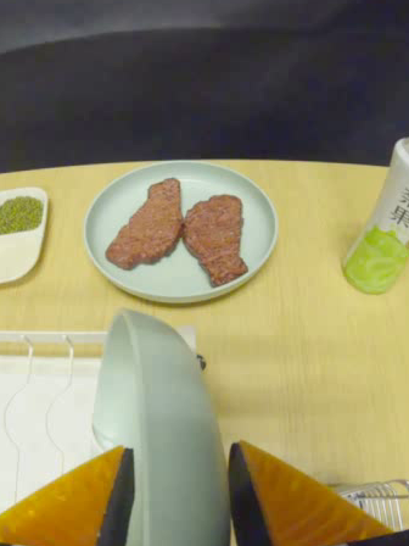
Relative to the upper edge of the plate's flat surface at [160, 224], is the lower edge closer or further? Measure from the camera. Closer.
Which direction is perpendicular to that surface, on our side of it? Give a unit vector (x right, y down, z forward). (-0.02, -0.57, -0.82)
